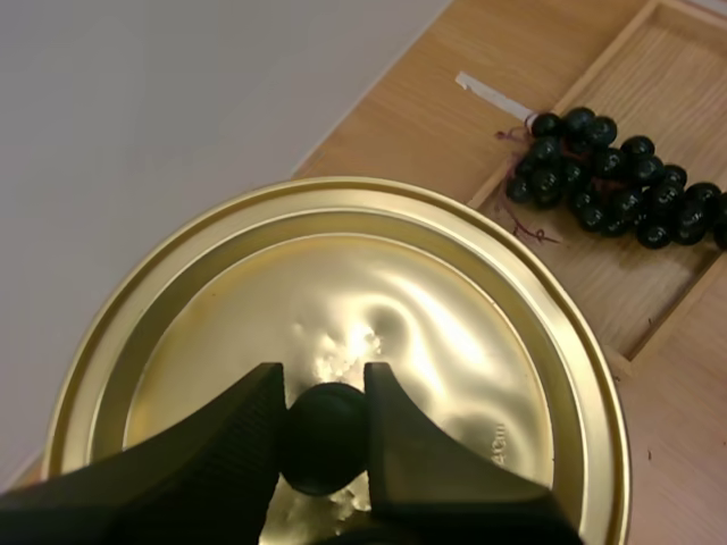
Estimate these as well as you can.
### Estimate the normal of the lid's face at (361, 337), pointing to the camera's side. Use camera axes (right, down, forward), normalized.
[-0.10, -0.19, -0.98]

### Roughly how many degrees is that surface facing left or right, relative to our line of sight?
6 degrees left

